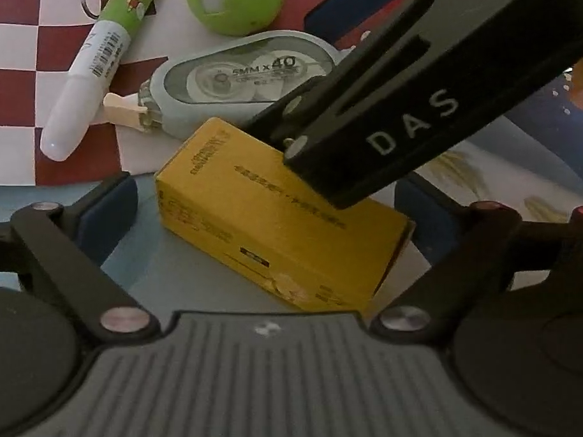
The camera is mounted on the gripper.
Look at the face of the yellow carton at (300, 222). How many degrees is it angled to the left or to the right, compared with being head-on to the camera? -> Right by 6 degrees.
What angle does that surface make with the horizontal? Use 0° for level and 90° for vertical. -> 4 degrees.
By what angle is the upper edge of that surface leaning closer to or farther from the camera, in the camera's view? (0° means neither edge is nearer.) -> Farther by 27 degrees.
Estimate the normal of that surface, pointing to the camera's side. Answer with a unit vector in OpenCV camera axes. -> [0.08, -0.45, -0.89]
